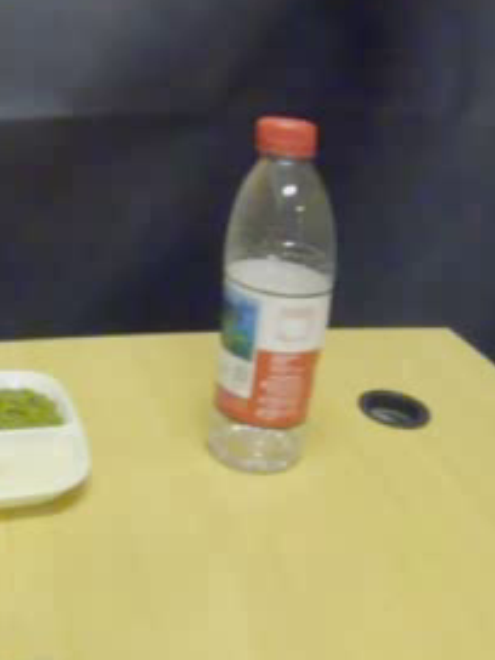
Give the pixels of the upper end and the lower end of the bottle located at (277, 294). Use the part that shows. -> (283, 116) and (251, 471)
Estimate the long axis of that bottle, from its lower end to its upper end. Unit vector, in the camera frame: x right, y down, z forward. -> [0.12, -0.96, -0.25]
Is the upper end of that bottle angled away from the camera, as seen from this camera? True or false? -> false
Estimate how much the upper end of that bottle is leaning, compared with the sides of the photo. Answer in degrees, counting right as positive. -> 5
